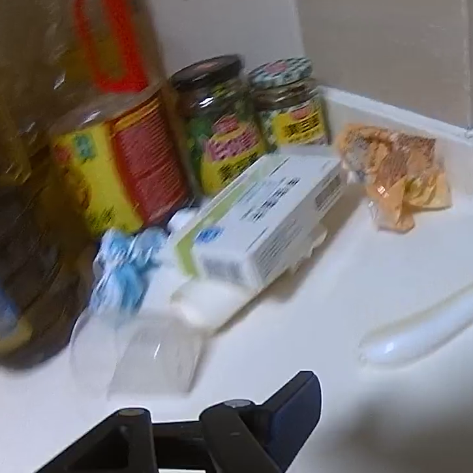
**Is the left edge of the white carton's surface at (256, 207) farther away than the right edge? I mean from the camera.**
yes

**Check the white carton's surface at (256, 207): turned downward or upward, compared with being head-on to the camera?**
up

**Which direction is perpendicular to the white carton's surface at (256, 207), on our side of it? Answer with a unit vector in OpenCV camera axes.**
x=-0.29, y=-0.81, z=-0.51

